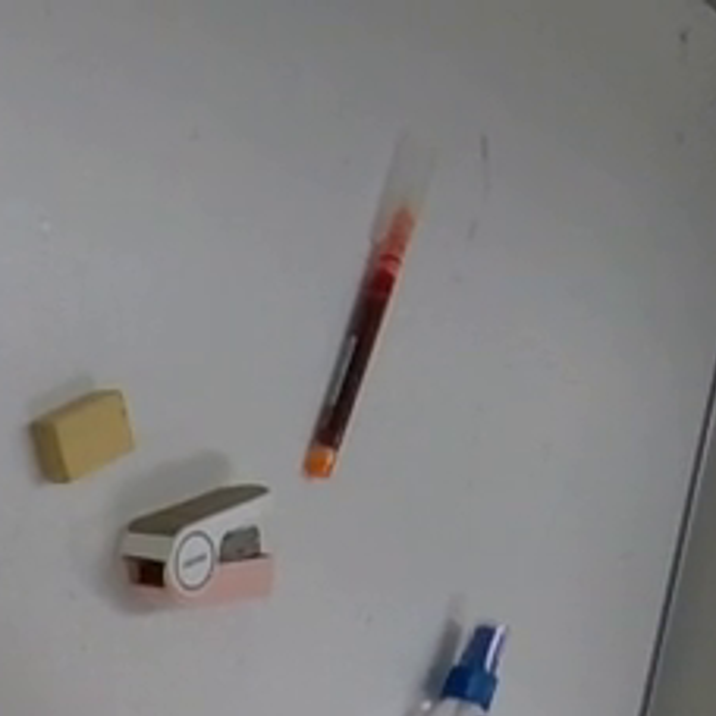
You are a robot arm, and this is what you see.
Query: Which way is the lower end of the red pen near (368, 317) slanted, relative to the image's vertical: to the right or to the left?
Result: To the left.
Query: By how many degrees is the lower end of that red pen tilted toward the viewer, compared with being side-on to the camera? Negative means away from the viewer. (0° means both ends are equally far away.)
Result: 27
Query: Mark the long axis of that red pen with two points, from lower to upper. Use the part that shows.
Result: (317, 479) and (424, 139)
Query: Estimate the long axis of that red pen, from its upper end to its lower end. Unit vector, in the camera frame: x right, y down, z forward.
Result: [-0.24, 0.88, -0.42]
